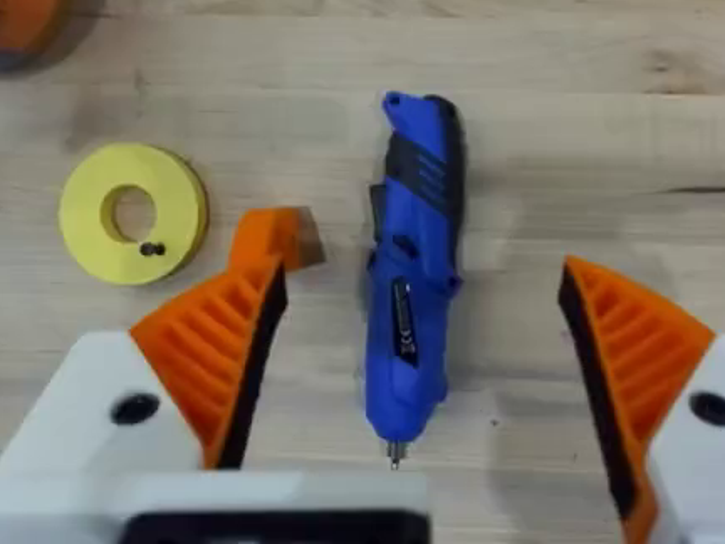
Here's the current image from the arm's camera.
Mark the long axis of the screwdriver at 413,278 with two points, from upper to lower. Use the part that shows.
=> 431,95 and 394,469
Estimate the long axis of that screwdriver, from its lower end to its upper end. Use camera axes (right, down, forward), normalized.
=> (0.10, -0.99, -0.05)
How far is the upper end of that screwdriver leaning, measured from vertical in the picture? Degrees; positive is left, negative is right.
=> -6
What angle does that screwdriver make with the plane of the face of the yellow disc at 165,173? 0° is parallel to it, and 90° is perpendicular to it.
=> 4°
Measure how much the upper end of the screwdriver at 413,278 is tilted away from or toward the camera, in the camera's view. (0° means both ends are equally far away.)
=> 3° toward
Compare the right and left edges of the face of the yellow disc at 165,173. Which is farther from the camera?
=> left
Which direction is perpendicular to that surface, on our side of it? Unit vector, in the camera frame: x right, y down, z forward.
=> (-0.13, 0.10, -0.99)
